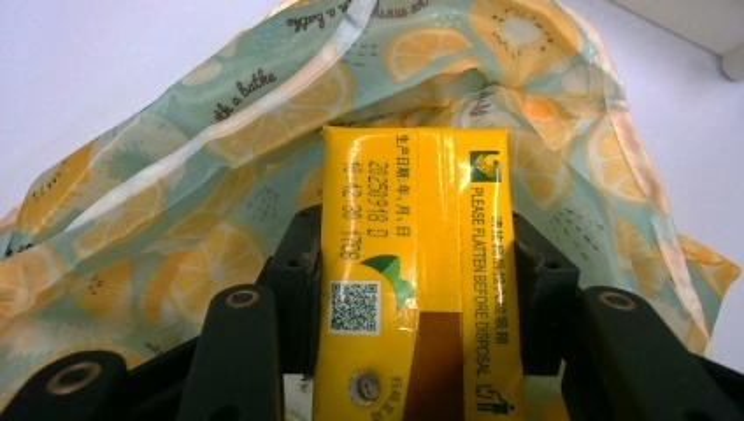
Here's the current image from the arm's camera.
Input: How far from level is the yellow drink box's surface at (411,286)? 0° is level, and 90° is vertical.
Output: 5 degrees.
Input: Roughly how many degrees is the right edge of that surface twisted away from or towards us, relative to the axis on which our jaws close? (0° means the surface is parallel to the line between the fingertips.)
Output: Away from us by 1 degree.
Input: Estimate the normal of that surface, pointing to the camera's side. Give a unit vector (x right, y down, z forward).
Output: [0.01, -0.28, -0.96]
